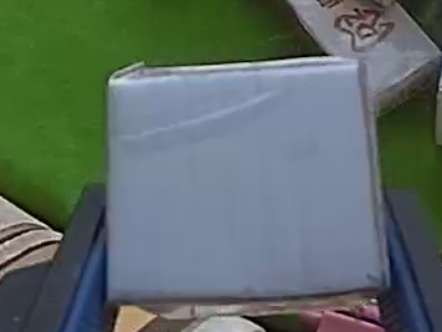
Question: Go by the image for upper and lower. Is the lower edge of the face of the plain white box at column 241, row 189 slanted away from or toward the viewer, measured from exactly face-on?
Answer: toward the viewer

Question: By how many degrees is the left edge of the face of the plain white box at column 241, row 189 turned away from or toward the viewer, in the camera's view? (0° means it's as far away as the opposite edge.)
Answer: 7 degrees away from the viewer

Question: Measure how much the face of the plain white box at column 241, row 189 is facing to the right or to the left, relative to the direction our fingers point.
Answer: 9 degrees to the left

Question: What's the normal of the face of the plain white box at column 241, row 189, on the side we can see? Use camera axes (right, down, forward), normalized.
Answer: (-0.15, -0.25, -0.96)

